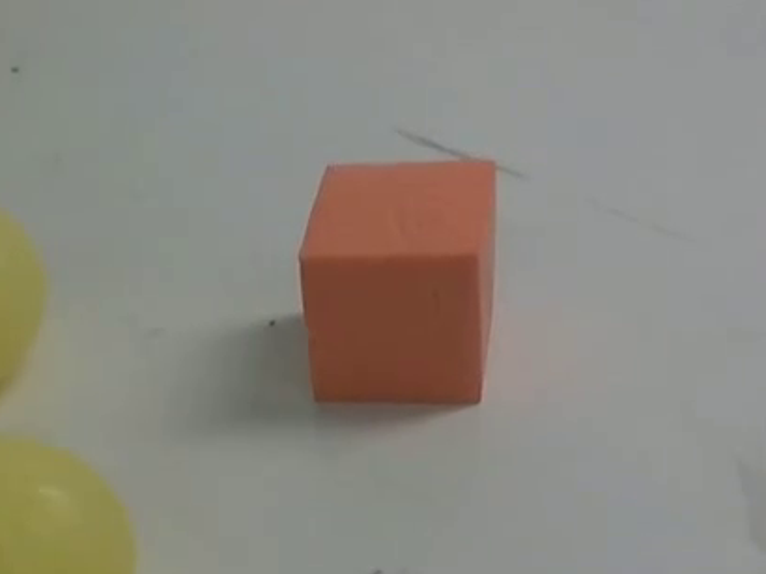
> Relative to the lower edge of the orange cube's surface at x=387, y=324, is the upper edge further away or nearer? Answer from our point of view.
nearer
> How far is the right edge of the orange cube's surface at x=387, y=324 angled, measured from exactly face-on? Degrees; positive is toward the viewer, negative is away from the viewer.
8
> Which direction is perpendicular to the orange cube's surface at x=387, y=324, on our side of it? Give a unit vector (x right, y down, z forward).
(-0.12, 0.57, -0.81)
